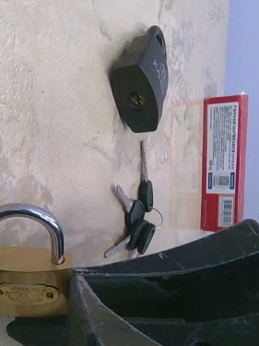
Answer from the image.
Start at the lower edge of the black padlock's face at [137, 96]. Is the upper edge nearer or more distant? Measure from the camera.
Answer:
nearer
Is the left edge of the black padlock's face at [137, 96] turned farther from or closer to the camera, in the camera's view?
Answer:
farther
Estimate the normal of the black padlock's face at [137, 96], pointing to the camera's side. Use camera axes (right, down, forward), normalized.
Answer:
(-0.26, 0.68, -0.68)
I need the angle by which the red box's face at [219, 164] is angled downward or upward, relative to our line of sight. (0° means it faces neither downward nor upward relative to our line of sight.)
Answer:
10 deg down
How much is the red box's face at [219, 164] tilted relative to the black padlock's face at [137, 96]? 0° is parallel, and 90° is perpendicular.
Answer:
33 deg
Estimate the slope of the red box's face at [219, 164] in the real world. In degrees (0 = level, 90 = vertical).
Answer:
84 deg
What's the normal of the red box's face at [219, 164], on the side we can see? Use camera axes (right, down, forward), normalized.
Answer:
(-0.30, 0.18, -0.94)
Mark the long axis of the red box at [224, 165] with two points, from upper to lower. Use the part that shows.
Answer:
[226, 95] and [221, 231]
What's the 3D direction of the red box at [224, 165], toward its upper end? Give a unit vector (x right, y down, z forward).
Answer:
(-0.05, -0.98, -0.17)
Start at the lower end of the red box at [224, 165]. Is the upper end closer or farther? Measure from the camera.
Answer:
closer
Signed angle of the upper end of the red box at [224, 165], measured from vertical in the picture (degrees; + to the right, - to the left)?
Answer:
2
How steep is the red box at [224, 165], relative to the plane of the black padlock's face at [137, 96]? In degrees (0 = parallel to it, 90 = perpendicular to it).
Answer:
33 deg
